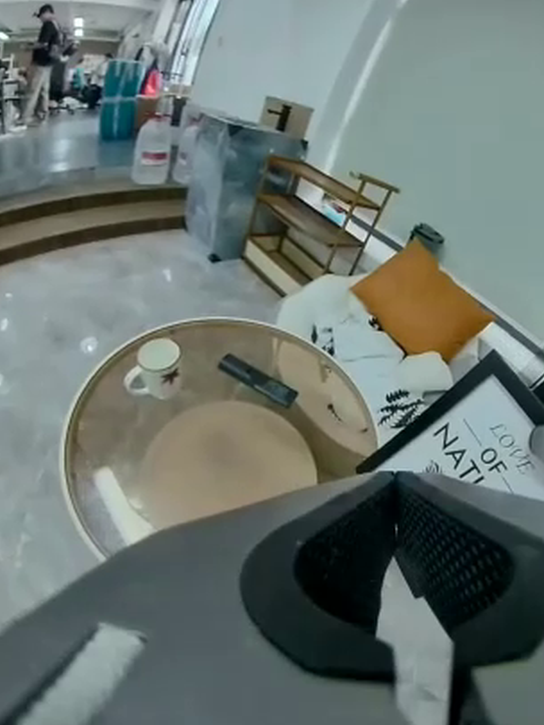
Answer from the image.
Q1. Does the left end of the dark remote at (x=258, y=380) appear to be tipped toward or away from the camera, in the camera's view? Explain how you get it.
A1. Ends: left (x=221, y=358); right (x=295, y=401)
Axis, right to left (right, down, forward): (-0.84, -0.49, 0.23)
Result: away from the camera

